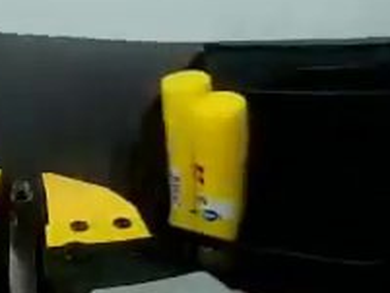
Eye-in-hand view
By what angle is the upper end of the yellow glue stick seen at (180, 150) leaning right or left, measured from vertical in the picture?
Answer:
Left by 2°
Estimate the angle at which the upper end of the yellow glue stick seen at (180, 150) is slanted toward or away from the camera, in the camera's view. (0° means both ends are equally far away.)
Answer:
Toward the camera by 19°
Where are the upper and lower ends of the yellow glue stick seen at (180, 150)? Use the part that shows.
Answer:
(175, 71) and (181, 230)
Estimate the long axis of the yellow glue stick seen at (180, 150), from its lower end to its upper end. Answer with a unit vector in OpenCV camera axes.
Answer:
x=-0.07, y=-0.95, z=-0.30
